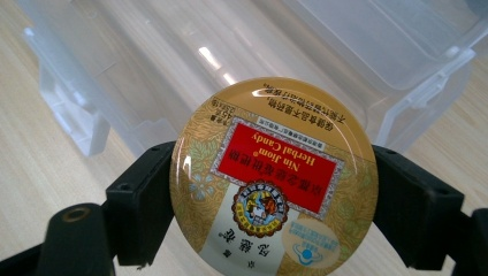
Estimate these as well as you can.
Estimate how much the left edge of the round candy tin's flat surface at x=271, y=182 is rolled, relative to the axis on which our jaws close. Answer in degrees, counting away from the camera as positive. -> 1
